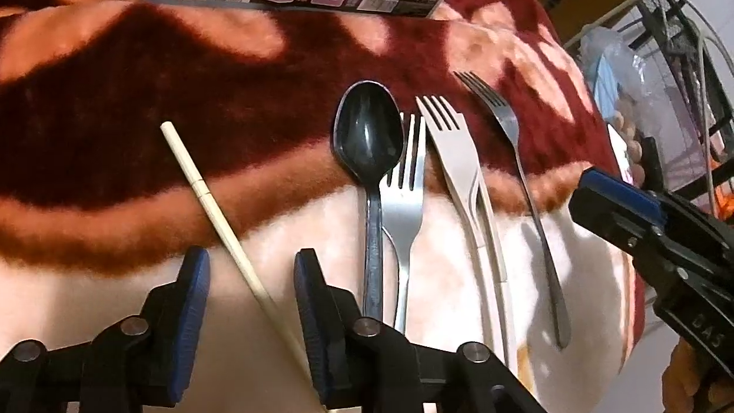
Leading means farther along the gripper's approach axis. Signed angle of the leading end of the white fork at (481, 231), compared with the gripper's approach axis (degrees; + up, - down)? 60
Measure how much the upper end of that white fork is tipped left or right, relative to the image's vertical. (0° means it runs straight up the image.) 15° left.
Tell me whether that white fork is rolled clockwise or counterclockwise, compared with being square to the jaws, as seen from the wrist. Counterclockwise.
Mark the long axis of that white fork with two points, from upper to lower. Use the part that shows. (432, 90) and (508, 377)
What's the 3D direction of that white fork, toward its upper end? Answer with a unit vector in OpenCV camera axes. (-0.30, -0.95, 0.05)
